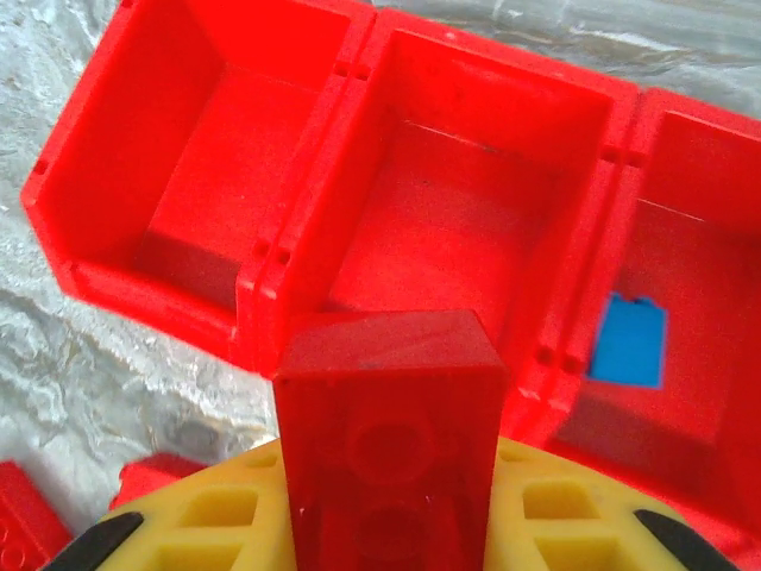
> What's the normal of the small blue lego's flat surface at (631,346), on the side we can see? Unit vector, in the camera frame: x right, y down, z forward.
x=-0.03, y=-0.16, z=-0.99
